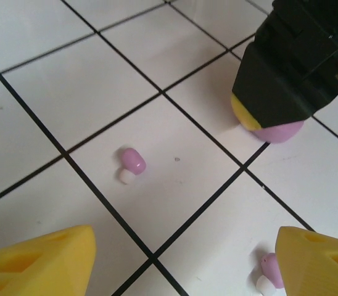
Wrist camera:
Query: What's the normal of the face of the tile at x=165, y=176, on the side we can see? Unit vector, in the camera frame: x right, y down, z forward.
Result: x=0.11, y=-0.47, z=-0.88
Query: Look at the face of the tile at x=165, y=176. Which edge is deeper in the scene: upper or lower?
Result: The upper edge.
